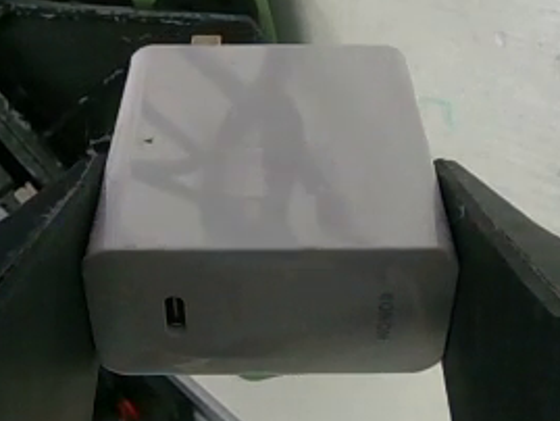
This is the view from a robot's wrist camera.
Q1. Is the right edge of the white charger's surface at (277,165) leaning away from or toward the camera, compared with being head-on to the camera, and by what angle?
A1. Away by 1°.

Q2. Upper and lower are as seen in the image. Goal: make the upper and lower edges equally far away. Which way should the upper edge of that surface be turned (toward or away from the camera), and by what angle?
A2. Turn it toward the camera by 48°.

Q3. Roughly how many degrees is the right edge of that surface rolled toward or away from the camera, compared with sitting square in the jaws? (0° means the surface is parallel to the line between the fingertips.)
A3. Away by 1°.

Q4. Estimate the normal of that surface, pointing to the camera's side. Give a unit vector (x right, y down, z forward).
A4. x=0.01, y=-0.70, z=-0.71

